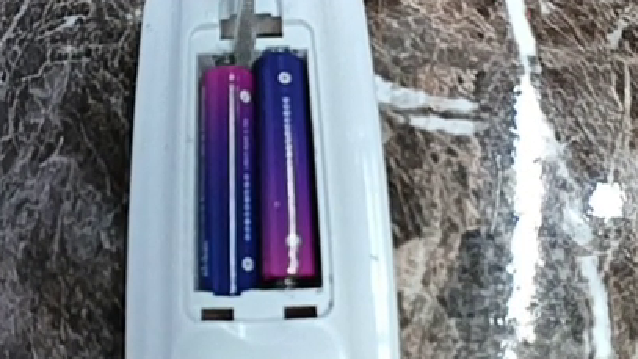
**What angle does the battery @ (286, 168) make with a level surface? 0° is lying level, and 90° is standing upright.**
2 deg

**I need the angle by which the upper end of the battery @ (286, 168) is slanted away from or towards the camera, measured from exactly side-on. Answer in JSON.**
{"direction": "away", "degrees": 20}

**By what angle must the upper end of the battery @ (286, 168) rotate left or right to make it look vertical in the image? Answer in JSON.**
{"turn": "right", "degrees": 3}

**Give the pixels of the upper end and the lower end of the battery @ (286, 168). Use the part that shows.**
(280, 50) and (292, 287)

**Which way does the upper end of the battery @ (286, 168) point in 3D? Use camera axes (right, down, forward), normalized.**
[-0.06, -0.95, 0.30]

